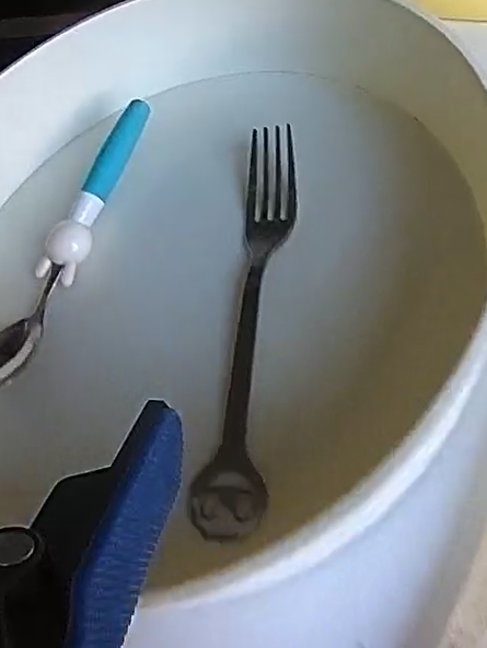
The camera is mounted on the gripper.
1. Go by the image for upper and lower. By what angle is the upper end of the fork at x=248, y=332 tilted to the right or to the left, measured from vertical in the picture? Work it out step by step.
Ends: upper x=283, y=124; lower x=218, y=541
Result: Right by 9°
